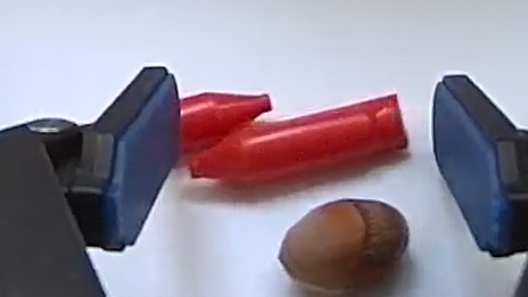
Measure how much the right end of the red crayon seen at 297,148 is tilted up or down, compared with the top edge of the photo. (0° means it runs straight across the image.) up by 13 degrees
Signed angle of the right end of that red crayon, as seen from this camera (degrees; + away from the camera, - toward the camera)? -1
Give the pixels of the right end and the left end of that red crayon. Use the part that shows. 404,122 and 189,170
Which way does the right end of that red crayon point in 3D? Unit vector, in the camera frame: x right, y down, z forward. [0.97, -0.22, -0.05]
